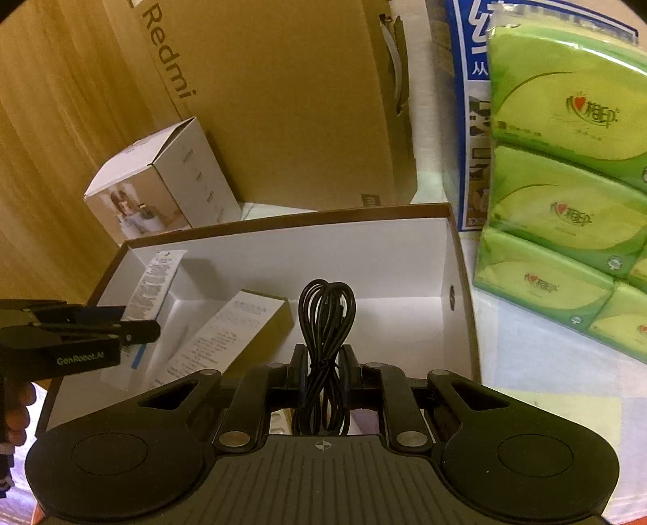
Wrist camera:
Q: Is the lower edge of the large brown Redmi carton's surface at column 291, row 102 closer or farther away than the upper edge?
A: Farther away
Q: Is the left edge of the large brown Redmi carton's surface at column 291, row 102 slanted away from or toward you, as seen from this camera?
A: Away
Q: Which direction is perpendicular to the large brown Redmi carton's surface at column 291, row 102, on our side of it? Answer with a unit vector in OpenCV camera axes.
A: x=-0.42, y=0.73, z=-0.54
